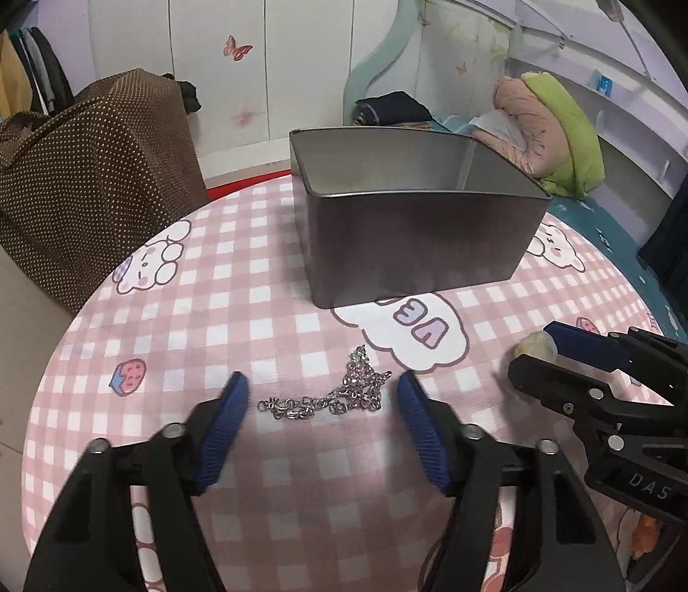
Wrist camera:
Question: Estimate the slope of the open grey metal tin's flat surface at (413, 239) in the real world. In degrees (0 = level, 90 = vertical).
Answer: 90 degrees

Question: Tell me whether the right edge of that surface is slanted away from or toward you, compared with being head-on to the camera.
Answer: Away from me

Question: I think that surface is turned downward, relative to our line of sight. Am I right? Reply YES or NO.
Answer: YES

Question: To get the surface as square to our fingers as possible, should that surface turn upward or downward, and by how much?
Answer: Turn it upward by 37 degrees

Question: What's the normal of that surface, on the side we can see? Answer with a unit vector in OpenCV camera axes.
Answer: x=0.23, y=0.76, z=-0.61

